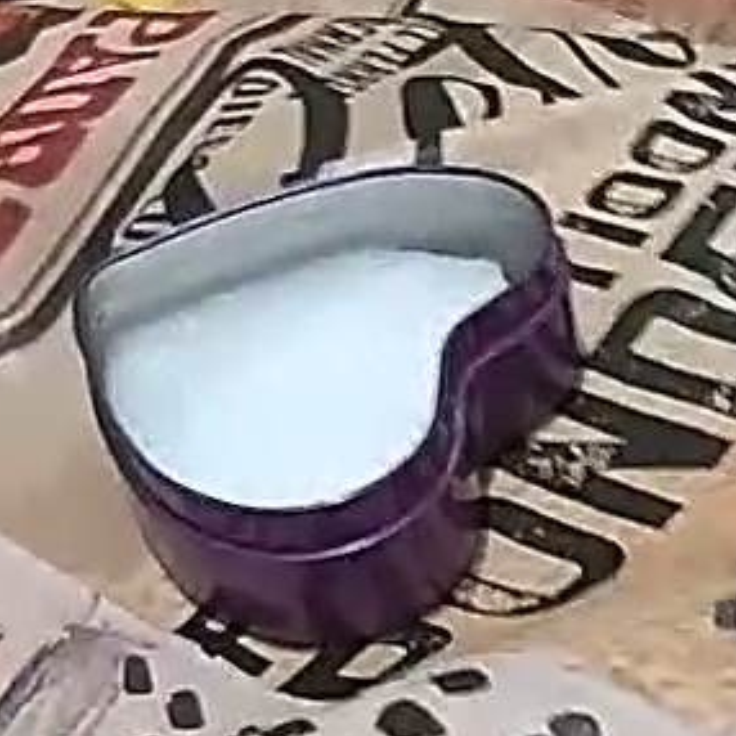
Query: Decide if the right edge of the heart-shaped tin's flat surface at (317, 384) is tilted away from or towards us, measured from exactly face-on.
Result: Towards
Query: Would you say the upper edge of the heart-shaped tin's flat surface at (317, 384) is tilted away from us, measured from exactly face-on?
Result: Yes
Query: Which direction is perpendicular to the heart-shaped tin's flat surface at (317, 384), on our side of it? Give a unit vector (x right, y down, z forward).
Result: x=-0.17, y=-0.78, z=-0.60
